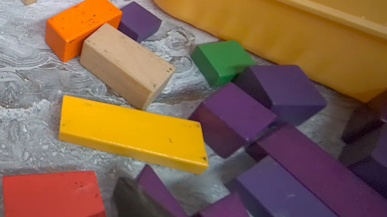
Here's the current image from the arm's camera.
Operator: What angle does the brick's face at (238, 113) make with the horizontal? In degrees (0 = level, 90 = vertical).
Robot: 2 degrees
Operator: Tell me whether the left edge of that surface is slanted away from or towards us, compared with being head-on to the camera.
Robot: towards
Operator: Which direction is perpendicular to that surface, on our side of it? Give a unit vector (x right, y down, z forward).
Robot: [0.37, -0.47, -0.80]
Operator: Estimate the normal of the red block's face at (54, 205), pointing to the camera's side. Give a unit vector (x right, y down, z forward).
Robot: [0.38, -0.48, -0.79]
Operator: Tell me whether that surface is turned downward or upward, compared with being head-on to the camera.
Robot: up
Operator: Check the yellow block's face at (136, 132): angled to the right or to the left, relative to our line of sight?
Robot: right
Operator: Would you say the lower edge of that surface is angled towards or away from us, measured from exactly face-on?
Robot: towards
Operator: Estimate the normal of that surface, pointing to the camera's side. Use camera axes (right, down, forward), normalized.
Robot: [0.38, -0.48, -0.79]
